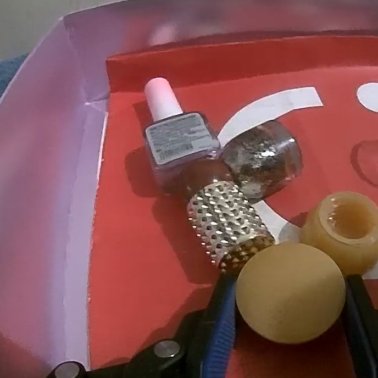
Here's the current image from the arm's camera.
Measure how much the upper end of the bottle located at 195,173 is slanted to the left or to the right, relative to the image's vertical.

29° to the left

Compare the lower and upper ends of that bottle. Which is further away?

The upper end

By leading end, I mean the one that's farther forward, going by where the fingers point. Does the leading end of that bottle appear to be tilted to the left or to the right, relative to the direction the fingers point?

To the left

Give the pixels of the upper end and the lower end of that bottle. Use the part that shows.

147,81 and 248,264

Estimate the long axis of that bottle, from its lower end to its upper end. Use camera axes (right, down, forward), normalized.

x=-0.35, y=-0.66, z=0.67

